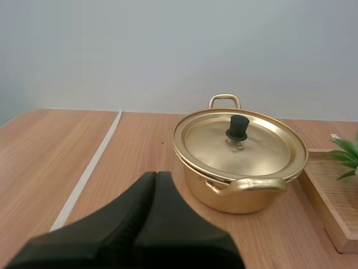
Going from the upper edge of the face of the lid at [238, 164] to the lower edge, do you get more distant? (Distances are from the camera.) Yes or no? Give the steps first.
Normal (right, down, forward): x=0.02, y=-0.84, z=-0.54
Result: no
